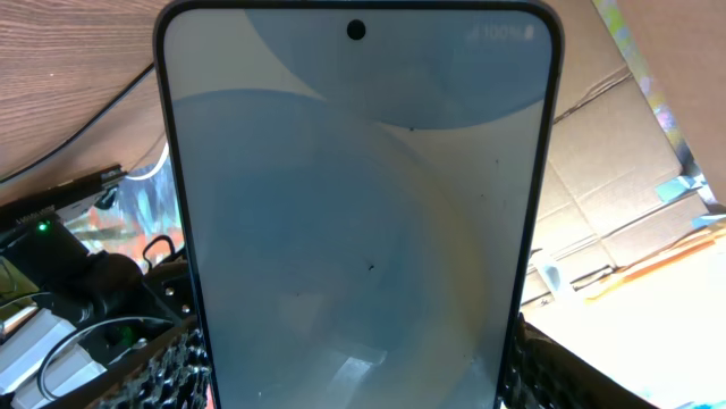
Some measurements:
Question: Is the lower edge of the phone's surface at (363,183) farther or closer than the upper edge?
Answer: Farther.

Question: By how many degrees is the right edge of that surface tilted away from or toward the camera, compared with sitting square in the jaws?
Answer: 0 deg.

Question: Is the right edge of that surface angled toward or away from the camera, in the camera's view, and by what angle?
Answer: Toward the camera by 1 deg.

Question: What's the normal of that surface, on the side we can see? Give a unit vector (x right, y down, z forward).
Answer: [-0.01, 0.32, -0.95]

